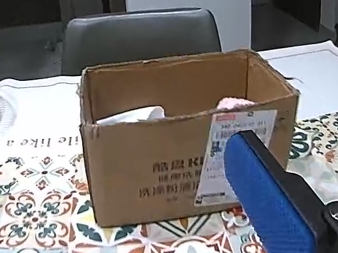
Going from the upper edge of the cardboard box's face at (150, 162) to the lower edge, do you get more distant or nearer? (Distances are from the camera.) More distant
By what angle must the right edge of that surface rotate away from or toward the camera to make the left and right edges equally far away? Turn it toward the camera by 10°
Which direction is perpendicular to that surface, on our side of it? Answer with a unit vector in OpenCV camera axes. [0.19, 0.54, -0.82]
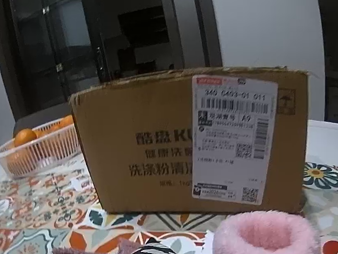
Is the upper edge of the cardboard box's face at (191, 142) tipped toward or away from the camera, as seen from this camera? Toward the camera
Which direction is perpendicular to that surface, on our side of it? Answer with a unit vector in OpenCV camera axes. [-0.20, 0.28, -0.94]
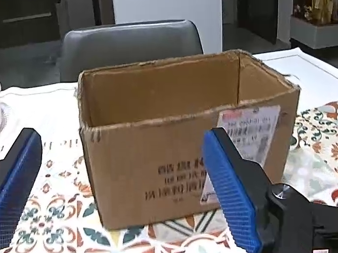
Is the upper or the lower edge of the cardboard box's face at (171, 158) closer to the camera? The upper edge
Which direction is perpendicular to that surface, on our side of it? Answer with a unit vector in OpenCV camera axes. [0.26, 0.53, -0.81]
